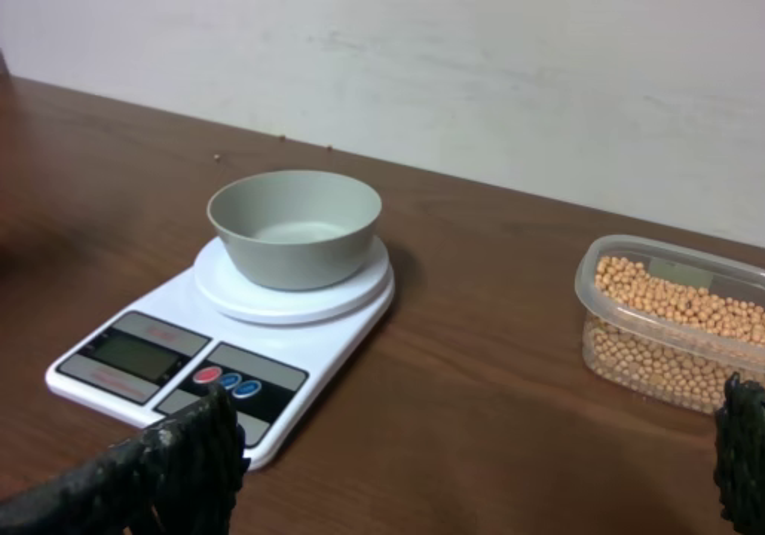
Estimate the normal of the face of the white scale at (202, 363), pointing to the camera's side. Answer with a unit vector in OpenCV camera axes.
x=-0.05, y=-0.79, z=-0.62
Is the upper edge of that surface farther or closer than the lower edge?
farther
